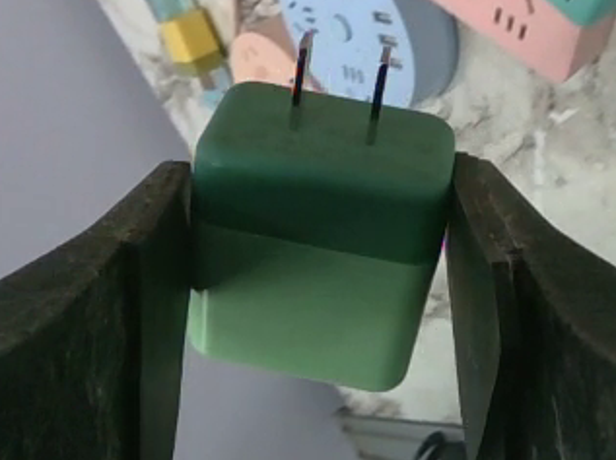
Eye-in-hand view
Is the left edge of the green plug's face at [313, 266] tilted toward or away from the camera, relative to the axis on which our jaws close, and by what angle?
5 degrees away.
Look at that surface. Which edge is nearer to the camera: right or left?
Right.
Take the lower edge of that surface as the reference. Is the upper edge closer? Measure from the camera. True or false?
True.
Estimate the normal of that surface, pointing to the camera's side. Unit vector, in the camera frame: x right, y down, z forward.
x=-0.14, y=0.61, z=-0.78
